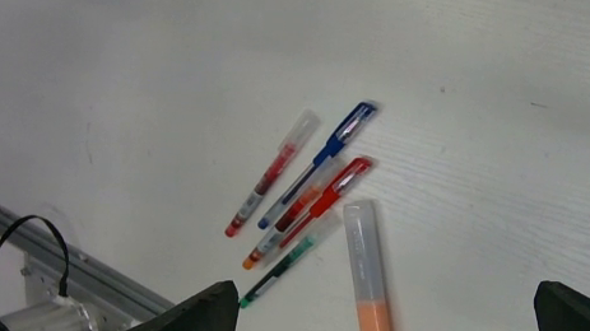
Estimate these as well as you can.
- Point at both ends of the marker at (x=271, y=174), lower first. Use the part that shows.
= (x=228, y=236) and (x=314, y=113)
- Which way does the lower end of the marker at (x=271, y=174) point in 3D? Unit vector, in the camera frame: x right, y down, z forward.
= x=-0.50, y=0.70, z=0.50
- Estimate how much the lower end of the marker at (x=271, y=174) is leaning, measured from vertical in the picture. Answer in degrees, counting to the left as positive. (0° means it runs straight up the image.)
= 35
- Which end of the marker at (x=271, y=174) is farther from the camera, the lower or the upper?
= lower
